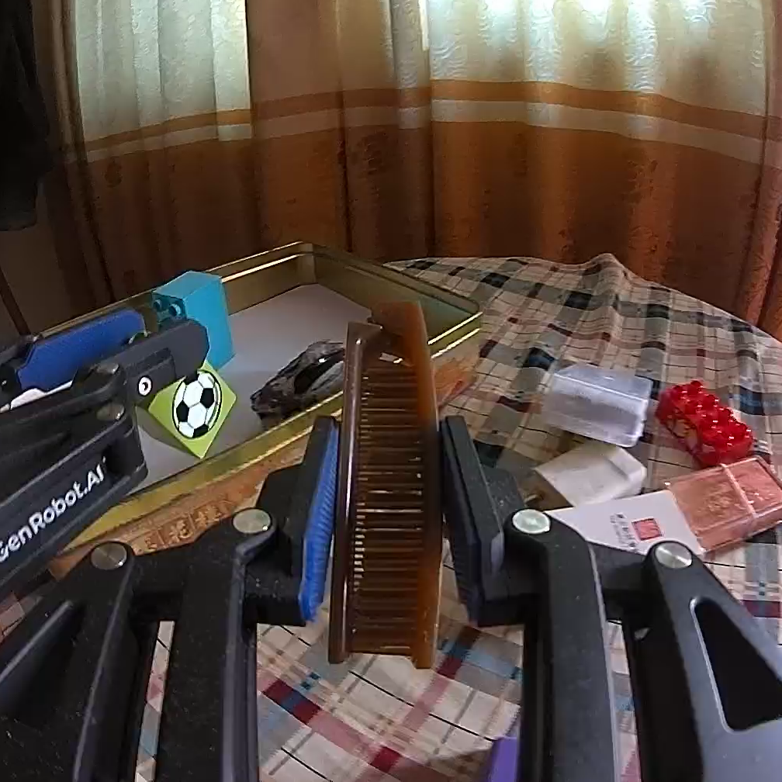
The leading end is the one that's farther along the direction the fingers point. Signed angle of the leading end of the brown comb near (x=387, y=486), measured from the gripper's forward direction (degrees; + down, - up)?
-30
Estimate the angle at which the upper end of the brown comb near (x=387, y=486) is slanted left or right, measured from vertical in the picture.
0°
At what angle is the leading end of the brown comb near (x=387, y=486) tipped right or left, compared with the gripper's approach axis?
0°
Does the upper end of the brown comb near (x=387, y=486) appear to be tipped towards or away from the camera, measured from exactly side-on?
away from the camera
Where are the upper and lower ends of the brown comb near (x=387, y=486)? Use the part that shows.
(x=387, y=302) and (x=387, y=667)
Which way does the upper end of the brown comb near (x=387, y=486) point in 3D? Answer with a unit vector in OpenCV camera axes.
[-0.01, -0.82, 0.57]
